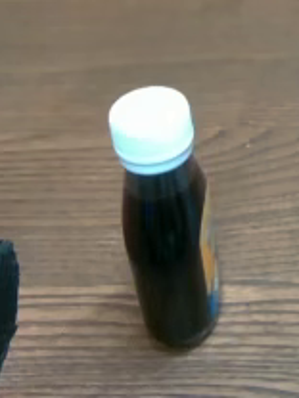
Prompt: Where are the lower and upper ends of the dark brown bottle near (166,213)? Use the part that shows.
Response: (189,347) and (145,88)

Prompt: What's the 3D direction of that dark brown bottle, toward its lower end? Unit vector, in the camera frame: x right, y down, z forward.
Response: x=0.16, y=0.82, z=0.55

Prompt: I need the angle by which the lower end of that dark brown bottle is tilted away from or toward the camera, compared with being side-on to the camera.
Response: away from the camera by 37 deg

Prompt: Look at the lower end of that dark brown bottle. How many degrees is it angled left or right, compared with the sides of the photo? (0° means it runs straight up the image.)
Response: right by 10 deg

